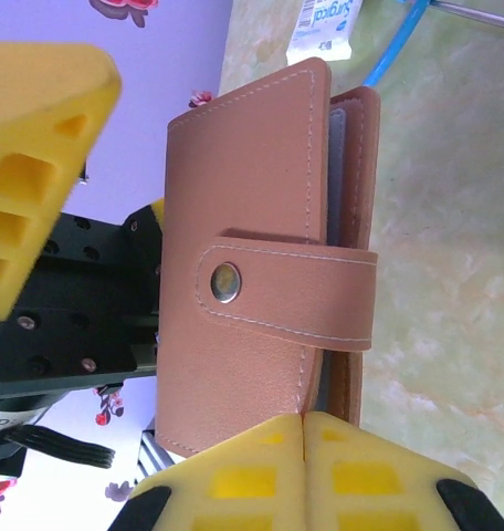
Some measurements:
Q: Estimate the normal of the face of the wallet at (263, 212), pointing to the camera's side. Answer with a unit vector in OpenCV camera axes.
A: (-0.73, -0.03, -0.68)
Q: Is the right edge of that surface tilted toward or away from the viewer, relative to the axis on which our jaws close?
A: Toward.
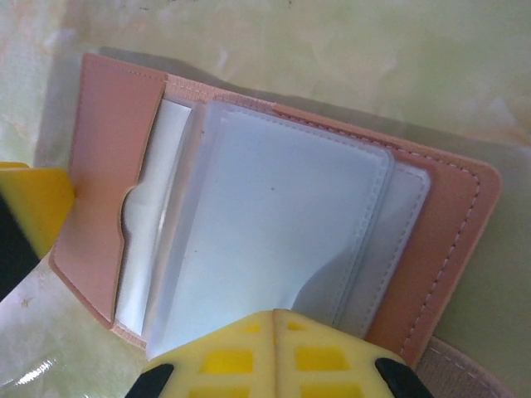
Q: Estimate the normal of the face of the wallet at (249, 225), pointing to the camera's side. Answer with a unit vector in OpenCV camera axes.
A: (-0.52, 0.07, -0.85)
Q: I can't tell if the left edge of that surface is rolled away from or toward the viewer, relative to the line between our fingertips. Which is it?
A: Away.
